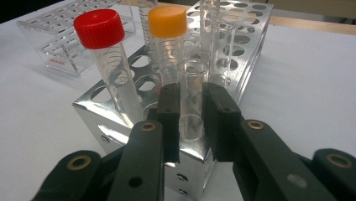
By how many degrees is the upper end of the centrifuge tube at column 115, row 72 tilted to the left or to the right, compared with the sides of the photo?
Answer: 22 degrees left
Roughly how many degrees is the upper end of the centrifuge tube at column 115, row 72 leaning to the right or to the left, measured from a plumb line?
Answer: 2 degrees left
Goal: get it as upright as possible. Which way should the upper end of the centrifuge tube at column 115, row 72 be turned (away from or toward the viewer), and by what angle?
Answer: turn it 3 degrees away from the viewer
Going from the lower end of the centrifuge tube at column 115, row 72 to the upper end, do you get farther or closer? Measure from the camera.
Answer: closer
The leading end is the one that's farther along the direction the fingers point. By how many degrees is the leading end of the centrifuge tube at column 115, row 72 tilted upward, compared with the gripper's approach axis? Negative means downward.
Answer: -59
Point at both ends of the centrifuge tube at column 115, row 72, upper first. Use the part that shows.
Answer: column 90, row 11 and column 136, row 124
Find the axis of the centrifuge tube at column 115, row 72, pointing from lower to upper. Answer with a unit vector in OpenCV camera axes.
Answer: (-0.06, -0.66, -0.75)
